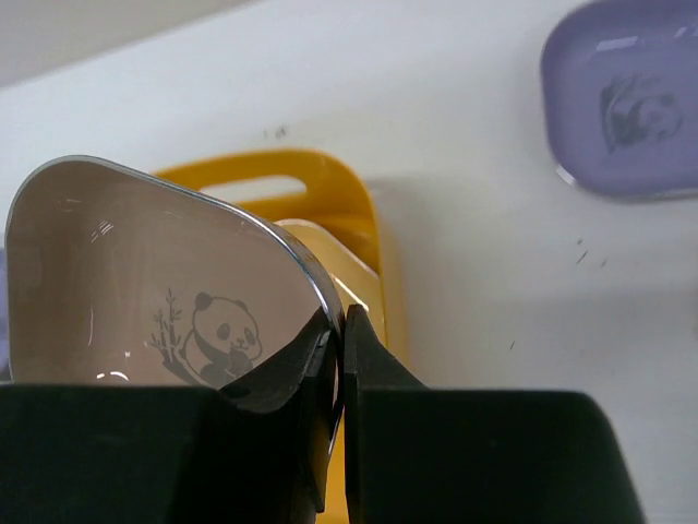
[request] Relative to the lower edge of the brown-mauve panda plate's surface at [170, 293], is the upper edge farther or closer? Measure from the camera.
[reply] Closer.
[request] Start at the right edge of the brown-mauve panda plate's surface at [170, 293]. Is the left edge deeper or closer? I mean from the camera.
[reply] Deeper.
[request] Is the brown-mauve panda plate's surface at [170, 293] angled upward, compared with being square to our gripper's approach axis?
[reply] Yes.
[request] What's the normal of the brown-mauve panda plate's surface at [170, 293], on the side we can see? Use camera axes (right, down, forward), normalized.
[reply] x=-0.27, y=0.16, z=-0.95
